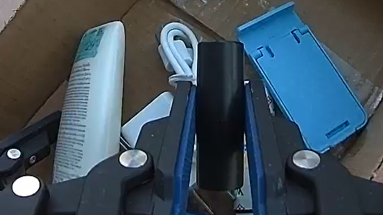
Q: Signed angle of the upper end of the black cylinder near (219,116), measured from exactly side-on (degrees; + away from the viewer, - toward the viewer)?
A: -7
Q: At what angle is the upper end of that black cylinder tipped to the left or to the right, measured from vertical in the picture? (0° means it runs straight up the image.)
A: 1 degree left
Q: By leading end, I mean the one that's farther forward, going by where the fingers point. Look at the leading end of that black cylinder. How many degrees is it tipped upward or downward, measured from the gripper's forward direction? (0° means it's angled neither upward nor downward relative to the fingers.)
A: 63 degrees up
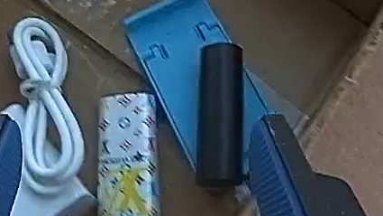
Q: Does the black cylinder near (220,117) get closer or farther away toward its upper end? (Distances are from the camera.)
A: Farther away
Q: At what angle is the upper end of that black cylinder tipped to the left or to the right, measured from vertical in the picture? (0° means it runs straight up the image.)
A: 2 degrees right
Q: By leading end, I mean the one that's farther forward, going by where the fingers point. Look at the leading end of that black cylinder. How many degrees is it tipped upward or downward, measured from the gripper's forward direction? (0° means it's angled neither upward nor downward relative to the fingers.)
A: 49 degrees up
